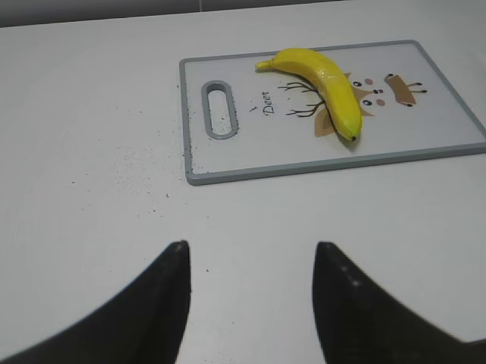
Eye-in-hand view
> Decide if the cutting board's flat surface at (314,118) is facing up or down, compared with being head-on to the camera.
up
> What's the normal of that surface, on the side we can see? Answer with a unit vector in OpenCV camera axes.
[-0.05, -0.60, -0.80]
